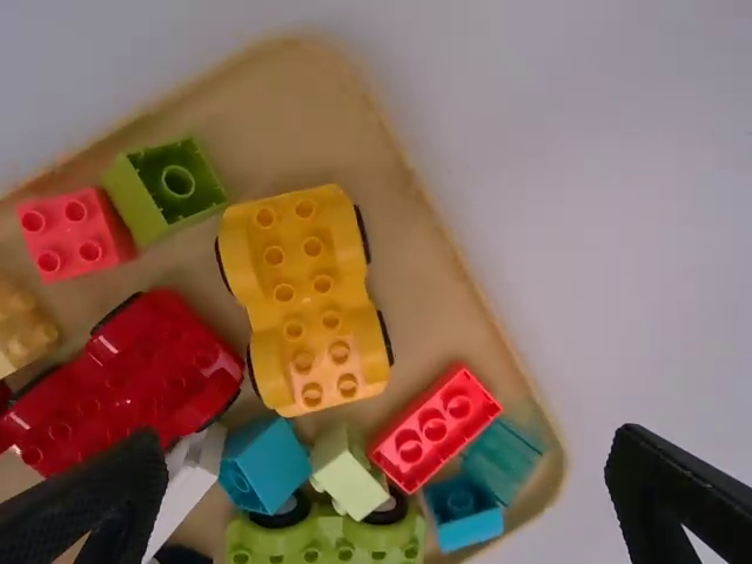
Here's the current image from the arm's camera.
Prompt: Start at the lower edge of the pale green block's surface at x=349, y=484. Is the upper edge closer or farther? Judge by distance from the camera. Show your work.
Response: Normal (right, down, forward): (0.09, 0.13, -0.99)
Result: closer

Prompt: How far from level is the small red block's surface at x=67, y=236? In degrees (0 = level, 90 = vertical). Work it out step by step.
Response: Normal (right, down, forward): (0.08, 0.16, -0.98)
Up: (0.12, 0.15, -0.98)
Result: 2 degrees

